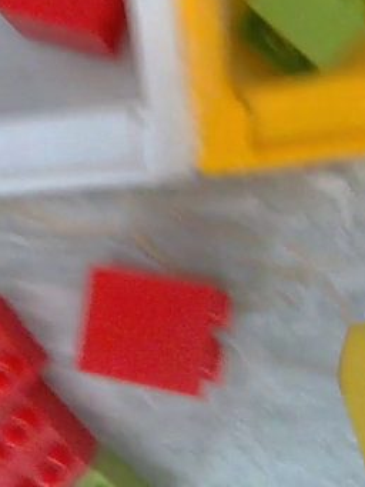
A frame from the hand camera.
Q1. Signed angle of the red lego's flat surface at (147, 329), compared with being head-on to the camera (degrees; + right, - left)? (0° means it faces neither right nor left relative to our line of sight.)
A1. -6

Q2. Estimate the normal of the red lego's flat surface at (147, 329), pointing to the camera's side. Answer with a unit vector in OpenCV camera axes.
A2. (-0.04, 0.06, -1.00)

